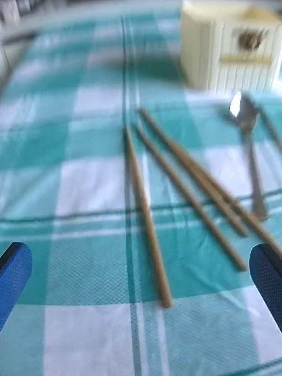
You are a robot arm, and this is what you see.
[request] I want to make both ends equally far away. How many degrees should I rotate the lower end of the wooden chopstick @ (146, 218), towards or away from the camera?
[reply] turn it away from the camera by 36°
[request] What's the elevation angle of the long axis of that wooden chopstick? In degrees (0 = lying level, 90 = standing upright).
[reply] 1°
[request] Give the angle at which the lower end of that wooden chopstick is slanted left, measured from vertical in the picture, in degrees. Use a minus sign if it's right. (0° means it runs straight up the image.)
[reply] -14
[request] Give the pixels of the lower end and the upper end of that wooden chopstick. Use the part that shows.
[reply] (169, 307) and (124, 127)
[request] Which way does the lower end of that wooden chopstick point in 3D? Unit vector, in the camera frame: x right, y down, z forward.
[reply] (0.20, 0.76, -0.62)
